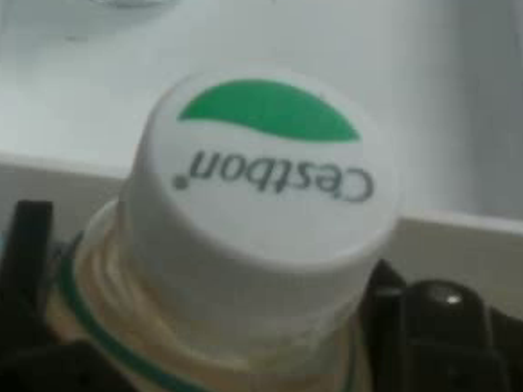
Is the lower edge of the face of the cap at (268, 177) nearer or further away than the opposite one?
nearer
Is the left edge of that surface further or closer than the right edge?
closer
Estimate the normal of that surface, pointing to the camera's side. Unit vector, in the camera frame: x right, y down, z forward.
(0.19, -0.68, -0.71)
